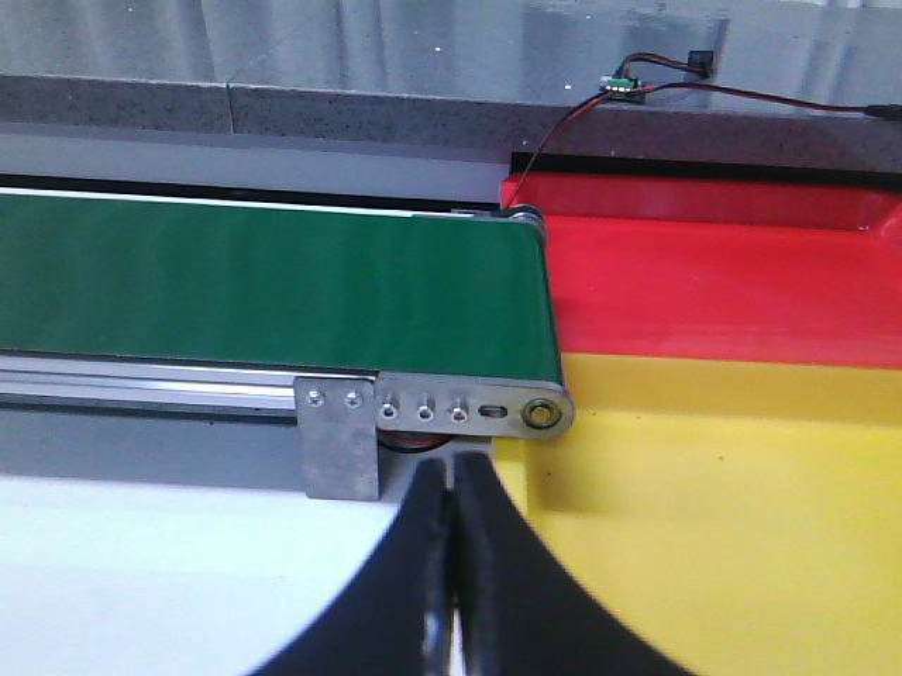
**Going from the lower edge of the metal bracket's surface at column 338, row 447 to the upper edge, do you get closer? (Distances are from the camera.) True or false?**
true

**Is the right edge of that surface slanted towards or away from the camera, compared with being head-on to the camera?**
towards the camera

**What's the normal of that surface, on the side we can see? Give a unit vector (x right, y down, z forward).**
[-0.07, 0.56, -0.83]

